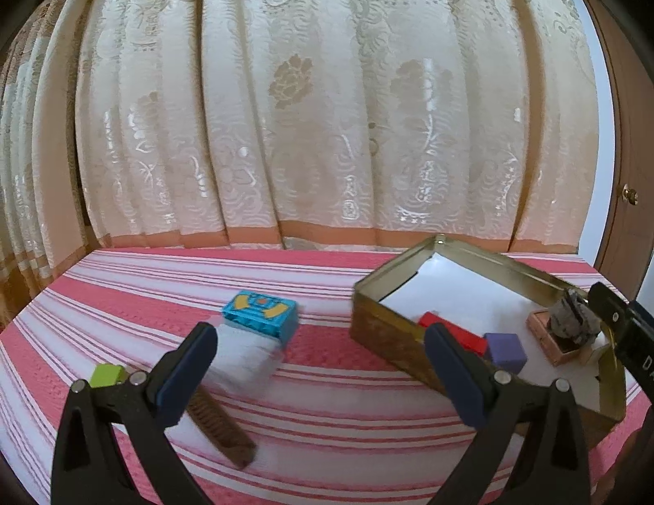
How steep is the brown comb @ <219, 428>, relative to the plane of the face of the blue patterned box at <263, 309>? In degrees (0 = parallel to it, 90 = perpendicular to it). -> 2 degrees
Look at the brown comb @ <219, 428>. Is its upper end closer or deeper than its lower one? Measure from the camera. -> deeper
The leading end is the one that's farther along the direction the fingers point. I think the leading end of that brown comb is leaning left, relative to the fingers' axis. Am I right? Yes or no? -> yes
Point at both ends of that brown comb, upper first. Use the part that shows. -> <189, 391> and <251, 462>
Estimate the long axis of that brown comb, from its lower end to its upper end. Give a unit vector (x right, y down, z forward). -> x=-0.78, y=-0.31, z=0.54
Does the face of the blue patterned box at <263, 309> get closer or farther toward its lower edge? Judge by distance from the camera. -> closer
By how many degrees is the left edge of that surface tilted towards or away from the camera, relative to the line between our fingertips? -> 2 degrees away from the camera
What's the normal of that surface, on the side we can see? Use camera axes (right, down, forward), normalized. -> x=0.00, y=-0.89, z=-0.45
